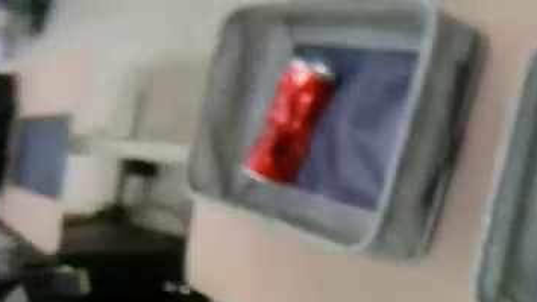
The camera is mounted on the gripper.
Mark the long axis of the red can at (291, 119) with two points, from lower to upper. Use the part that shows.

(268, 179) and (317, 60)

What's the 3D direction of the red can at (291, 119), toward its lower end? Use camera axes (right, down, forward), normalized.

x=-0.32, y=0.92, z=0.24

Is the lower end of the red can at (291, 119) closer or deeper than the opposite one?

deeper

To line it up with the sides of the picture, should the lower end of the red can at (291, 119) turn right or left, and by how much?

turn it 22 deg right

